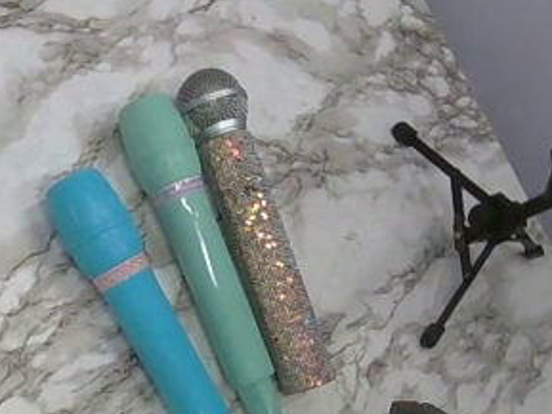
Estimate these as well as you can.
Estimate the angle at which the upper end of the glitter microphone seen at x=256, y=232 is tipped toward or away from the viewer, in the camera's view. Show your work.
Ends: upper x=196, y=71; lower x=313, y=387
Axis, lower to upper (right, down, forward): [-0.35, -0.93, 0.11]
Result: 5 deg away from the viewer
